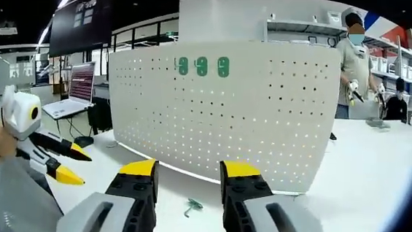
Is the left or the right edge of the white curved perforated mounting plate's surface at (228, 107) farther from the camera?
The left edge
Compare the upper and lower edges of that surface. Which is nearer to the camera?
The upper edge
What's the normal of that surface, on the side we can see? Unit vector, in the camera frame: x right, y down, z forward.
x=-0.38, y=0.27, z=-0.88
